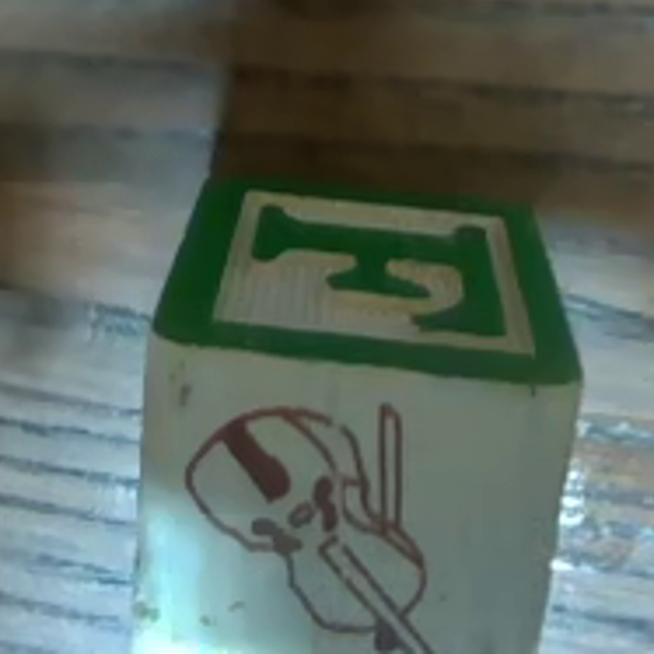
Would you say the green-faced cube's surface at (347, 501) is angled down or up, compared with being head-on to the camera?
down
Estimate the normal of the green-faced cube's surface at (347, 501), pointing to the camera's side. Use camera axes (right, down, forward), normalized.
[-0.05, 0.41, -0.91]
